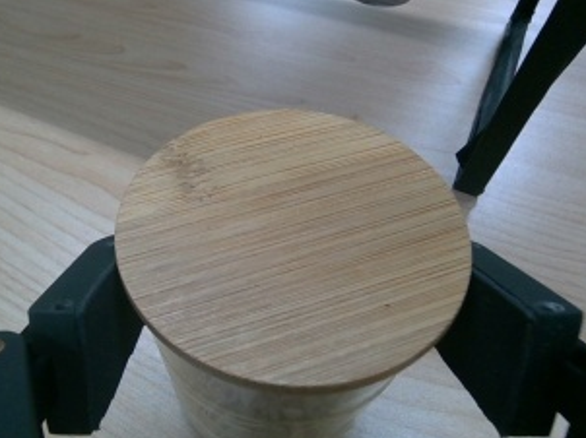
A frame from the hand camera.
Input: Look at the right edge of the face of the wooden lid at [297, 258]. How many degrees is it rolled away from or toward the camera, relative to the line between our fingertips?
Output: 1 degree away
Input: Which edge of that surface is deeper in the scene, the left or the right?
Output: right
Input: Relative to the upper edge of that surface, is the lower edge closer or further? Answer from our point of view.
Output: closer
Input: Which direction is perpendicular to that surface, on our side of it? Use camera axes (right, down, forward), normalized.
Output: x=0.11, y=-0.60, z=-0.79
